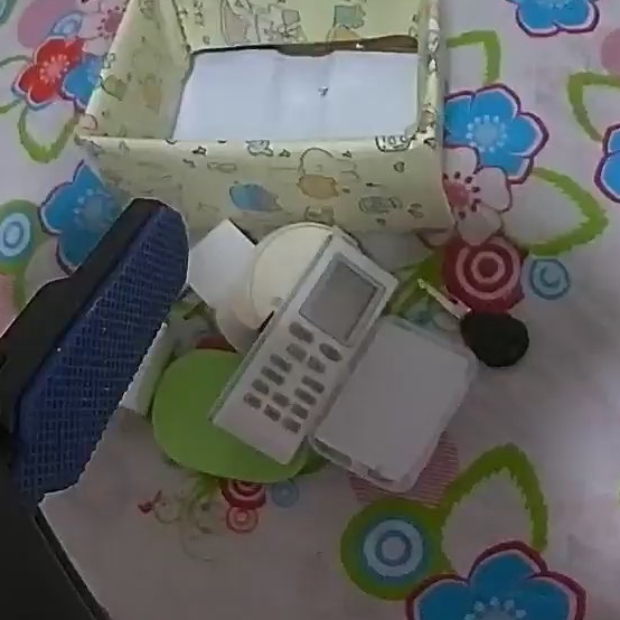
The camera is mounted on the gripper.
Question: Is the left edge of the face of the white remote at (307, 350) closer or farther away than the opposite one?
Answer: Closer.

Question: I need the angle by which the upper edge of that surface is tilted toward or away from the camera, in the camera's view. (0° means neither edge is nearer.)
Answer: Toward the camera by 4 degrees.

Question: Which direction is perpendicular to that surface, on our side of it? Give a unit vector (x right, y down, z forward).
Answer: (0.34, 0.00, -0.94)

